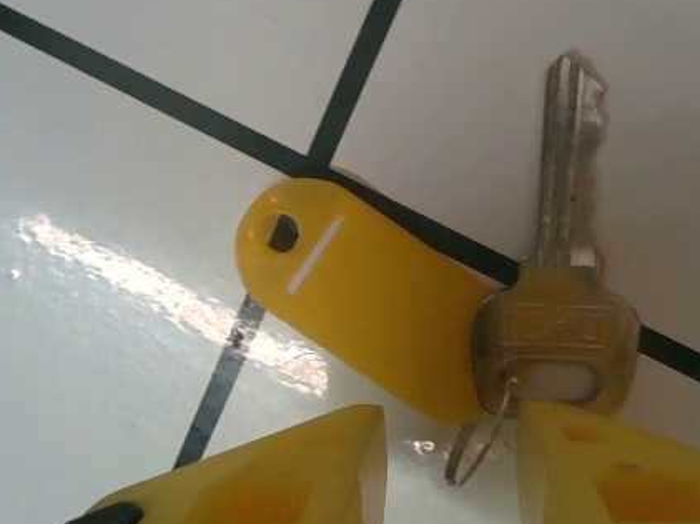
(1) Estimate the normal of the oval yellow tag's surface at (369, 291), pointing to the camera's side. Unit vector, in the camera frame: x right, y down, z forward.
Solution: x=-0.25, y=0.27, z=-0.93
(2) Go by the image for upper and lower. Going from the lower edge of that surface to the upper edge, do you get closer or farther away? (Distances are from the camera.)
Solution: closer
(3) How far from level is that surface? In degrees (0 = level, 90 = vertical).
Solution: 1°
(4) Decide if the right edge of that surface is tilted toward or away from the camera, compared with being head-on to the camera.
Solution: toward
